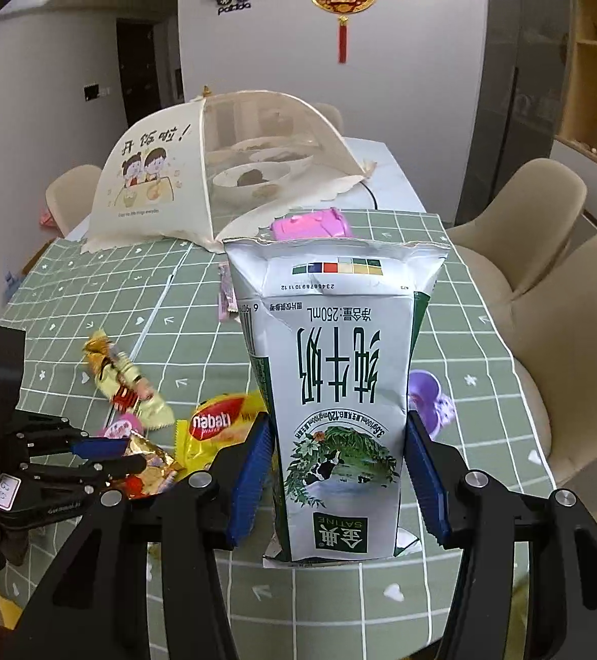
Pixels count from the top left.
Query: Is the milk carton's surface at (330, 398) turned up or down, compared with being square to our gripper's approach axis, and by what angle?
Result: 5° up
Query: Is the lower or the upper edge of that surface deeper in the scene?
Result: the lower edge
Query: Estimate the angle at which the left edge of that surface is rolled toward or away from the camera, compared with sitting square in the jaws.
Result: 3° toward the camera
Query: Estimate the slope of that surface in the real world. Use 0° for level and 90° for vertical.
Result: 51°
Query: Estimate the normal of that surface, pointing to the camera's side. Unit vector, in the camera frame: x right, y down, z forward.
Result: (-0.07, 0.14, -0.99)
